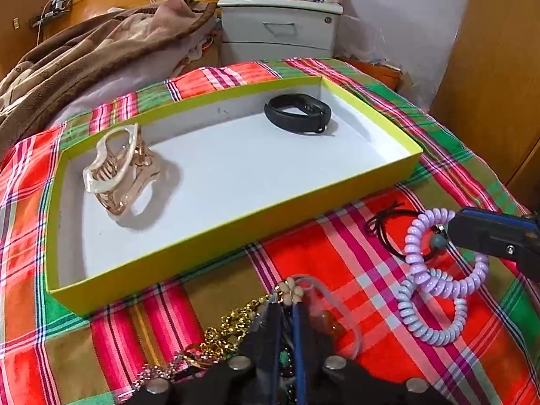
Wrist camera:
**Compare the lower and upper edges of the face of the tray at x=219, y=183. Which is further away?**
the upper edge

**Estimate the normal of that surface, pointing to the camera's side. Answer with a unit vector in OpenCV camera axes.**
[0.04, -0.66, -0.75]

